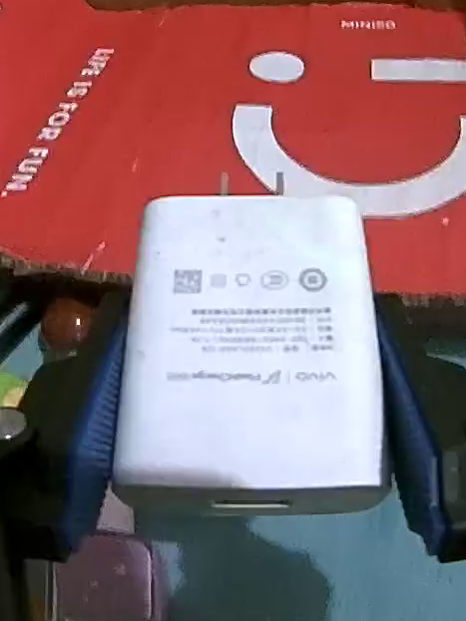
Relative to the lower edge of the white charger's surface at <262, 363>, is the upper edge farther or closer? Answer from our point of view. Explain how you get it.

Normal (right, down, forward): [-0.05, -0.48, -0.88]
Result: Farther

